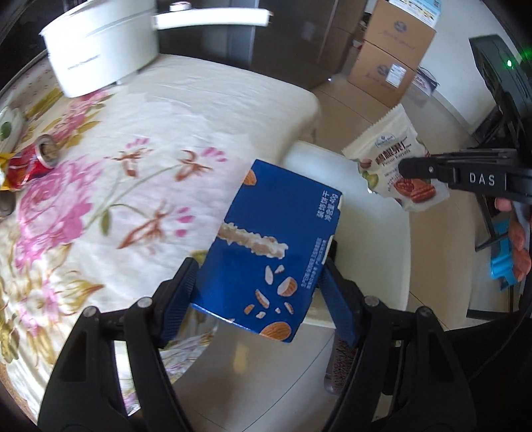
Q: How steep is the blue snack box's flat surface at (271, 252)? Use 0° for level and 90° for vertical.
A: 11 degrees
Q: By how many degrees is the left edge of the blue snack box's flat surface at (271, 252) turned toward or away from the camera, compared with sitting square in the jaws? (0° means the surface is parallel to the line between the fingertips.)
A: Away from the camera by 1 degree
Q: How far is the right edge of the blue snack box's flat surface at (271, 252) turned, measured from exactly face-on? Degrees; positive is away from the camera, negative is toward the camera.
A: 3
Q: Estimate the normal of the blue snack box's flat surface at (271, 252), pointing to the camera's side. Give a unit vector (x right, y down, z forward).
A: (0.03, -0.30, -0.95)
